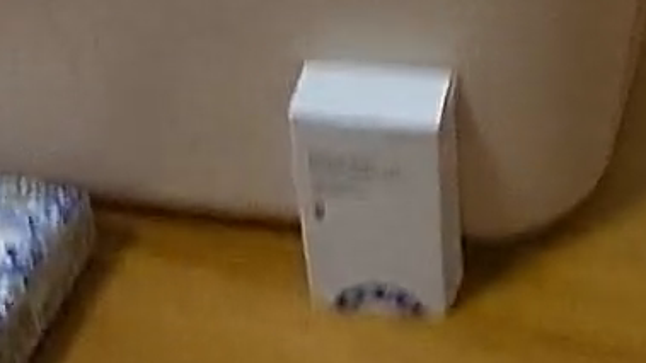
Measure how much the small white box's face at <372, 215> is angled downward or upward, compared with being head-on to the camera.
down by 47 degrees
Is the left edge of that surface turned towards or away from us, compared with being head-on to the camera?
away
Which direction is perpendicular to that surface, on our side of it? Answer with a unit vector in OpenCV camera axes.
[-0.21, 0.70, -0.68]
